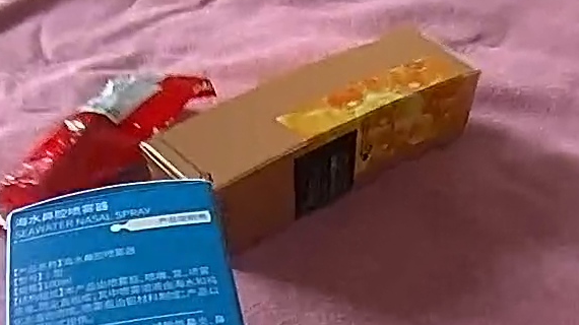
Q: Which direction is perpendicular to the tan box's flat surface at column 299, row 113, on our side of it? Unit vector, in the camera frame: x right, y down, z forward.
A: (-0.02, -0.71, -0.70)
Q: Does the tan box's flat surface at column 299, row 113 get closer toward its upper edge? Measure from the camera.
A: No
